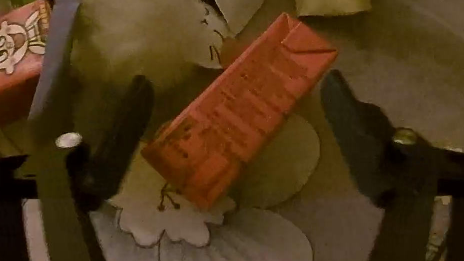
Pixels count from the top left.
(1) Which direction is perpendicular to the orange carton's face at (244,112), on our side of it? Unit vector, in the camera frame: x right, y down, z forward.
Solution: [0.11, -0.18, -0.98]
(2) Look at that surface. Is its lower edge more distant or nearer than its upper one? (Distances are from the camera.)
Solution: nearer
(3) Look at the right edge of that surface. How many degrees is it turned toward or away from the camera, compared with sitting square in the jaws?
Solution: 7° away
